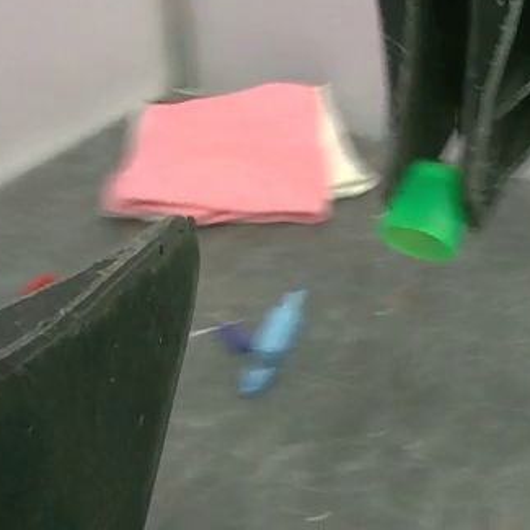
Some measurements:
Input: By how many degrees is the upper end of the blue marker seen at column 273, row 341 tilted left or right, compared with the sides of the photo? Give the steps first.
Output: Ends: upper column 300, row 289; lower column 245, row 397
Result: Right by 27°.
